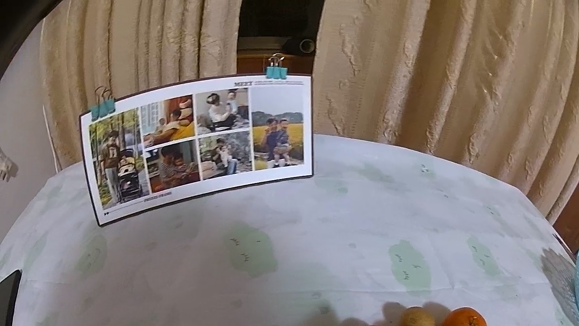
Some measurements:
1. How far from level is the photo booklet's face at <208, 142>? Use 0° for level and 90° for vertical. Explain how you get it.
Normal (right, down, forward): x=0.36, y=0.12, z=-0.92
Up: x=0.06, y=-0.91, z=-0.42
Result: 72 degrees.
